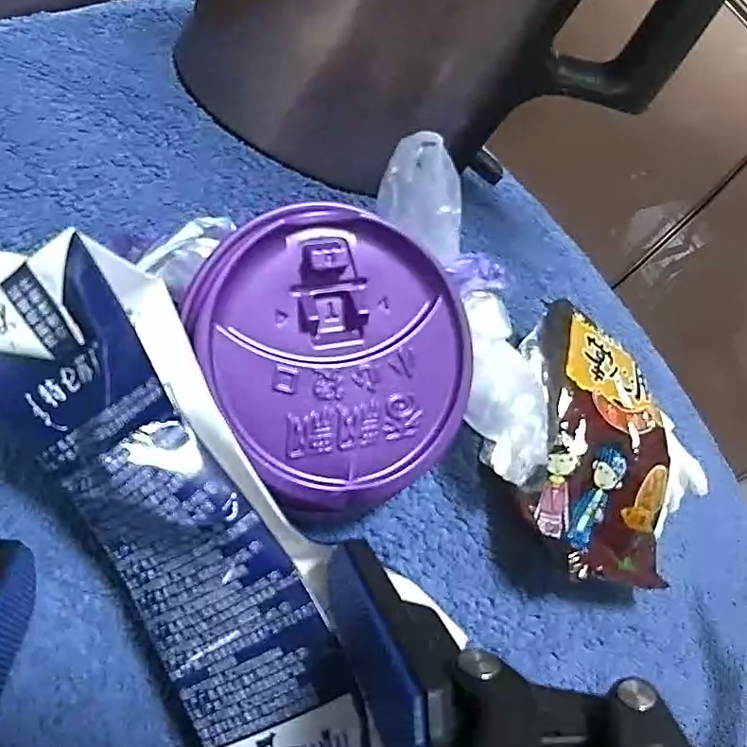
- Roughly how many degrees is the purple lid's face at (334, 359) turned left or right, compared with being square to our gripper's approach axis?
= 6 deg right
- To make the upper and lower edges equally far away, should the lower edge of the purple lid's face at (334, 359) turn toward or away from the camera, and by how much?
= Turn it 5 deg away from the camera
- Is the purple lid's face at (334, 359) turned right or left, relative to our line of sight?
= Right
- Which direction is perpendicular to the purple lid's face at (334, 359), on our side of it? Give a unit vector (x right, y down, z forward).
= [0.44, -0.05, -0.90]
